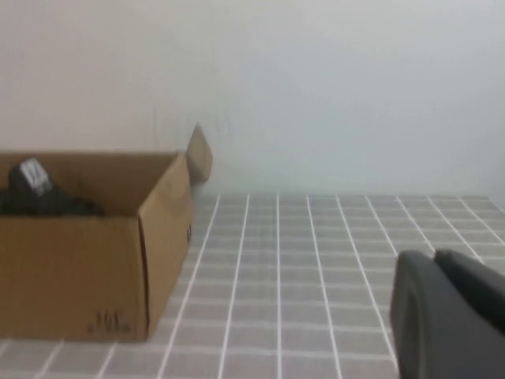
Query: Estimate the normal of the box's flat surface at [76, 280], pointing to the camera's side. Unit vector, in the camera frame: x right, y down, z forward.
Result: [-0.05, 0.39, -0.92]
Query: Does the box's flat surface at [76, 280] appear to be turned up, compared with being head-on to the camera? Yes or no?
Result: No.
